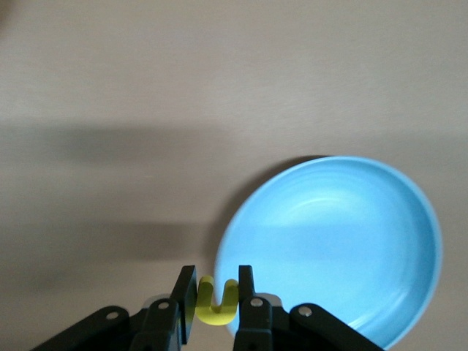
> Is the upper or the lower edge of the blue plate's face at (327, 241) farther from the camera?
Lower.
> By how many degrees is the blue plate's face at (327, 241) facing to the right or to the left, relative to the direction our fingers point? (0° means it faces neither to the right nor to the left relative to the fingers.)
5° right.
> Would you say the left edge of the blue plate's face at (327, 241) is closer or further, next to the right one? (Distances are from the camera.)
Closer.
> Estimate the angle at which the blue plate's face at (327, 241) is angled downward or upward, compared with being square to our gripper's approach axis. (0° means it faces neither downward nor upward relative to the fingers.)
4° down.
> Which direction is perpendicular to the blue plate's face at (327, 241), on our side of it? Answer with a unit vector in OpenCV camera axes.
(0.10, 0.18, -0.98)
